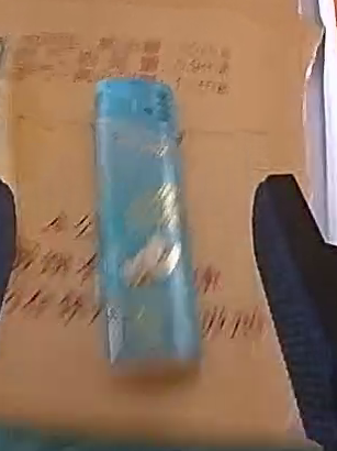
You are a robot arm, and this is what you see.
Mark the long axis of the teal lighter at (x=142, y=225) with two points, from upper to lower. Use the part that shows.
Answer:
(x=128, y=77) and (x=156, y=372)
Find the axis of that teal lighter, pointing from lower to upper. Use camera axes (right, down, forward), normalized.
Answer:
[-0.10, -0.91, 0.40]
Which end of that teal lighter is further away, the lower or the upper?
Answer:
Upper
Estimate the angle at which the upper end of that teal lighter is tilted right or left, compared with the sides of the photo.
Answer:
5° left
